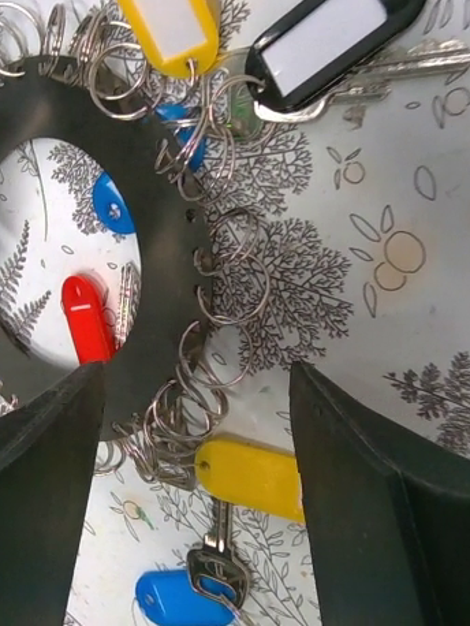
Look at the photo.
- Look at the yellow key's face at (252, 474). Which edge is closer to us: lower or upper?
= The upper edge
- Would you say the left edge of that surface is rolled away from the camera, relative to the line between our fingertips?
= Yes
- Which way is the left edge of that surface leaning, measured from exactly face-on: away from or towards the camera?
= Away from the camera
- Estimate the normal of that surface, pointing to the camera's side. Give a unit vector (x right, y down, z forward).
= [-0.38, 0.16, -0.91]
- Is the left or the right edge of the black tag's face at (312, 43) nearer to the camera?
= The right edge
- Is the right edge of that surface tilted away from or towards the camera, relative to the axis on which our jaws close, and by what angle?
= Towards the camera by 27 deg
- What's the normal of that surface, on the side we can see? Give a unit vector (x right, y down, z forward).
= [-0.40, 0.21, -0.89]
